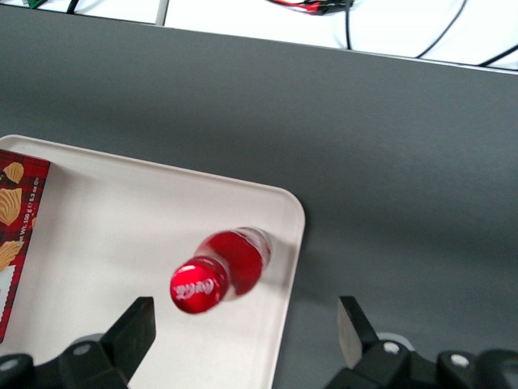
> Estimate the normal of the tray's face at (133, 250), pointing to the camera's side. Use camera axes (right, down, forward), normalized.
[-0.09, -0.08, -0.99]
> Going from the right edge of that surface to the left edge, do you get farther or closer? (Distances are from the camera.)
Farther.
